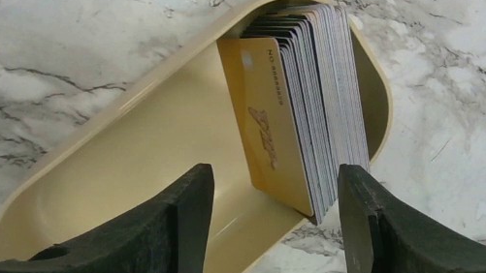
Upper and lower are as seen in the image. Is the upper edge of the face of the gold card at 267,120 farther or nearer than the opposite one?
nearer
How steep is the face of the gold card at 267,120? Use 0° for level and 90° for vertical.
73°
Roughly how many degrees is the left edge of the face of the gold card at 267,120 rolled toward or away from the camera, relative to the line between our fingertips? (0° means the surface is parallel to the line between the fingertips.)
52° away
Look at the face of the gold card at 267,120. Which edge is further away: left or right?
left
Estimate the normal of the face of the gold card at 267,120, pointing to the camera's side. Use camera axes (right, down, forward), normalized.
(-0.84, 0.37, -0.40)
